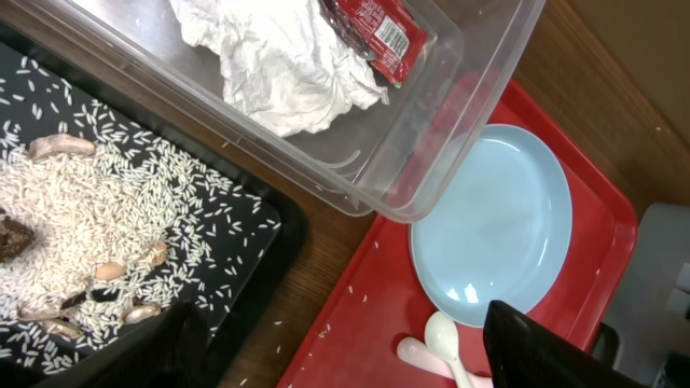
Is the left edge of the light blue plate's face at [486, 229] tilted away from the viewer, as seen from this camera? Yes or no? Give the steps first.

Normal (right, down, forward): (0.34, 0.07, -0.94)
Result: no

